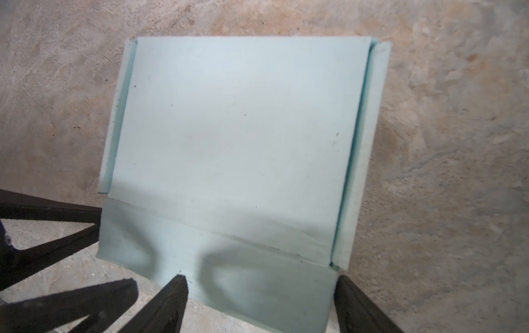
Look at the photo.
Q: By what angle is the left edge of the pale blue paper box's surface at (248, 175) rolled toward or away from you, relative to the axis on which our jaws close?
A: away from me by 17 deg
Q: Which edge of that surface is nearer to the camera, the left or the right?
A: the right edge
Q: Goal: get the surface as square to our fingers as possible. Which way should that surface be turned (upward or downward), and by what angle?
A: turn it downward by 31 deg
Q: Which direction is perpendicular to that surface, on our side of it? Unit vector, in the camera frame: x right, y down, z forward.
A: [-0.24, -0.13, -0.96]
